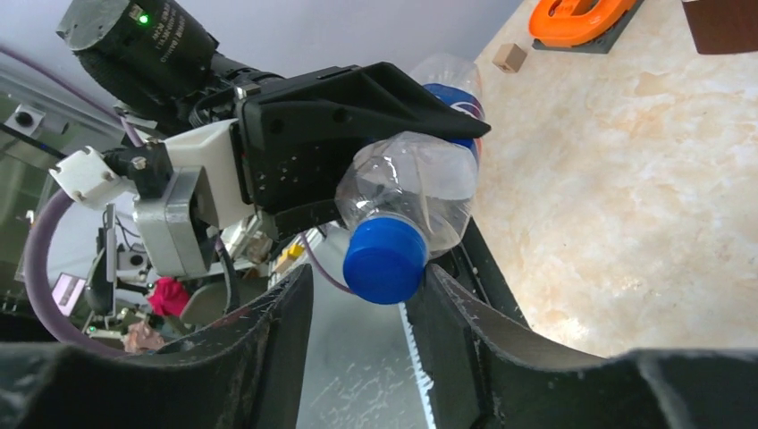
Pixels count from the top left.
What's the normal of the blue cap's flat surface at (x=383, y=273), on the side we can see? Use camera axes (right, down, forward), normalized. (-0.16, 0.45, -0.88)
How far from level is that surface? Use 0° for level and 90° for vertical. 68°
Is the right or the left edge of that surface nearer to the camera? right
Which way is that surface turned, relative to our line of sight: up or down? down
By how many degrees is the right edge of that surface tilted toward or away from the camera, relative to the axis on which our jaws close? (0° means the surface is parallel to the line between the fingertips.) 9° toward
